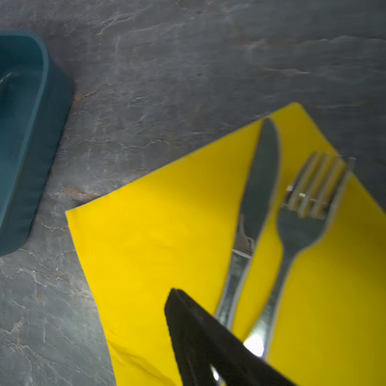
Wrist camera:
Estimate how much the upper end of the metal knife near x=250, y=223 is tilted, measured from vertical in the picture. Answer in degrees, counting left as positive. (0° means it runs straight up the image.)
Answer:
-14
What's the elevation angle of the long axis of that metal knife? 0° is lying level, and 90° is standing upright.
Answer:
1 degree
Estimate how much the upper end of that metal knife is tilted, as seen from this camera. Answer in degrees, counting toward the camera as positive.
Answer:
0
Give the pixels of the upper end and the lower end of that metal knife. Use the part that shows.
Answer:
x=276, y=118 and x=224, y=327
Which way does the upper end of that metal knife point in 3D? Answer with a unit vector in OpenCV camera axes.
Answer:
(0.24, -0.97, 0.05)
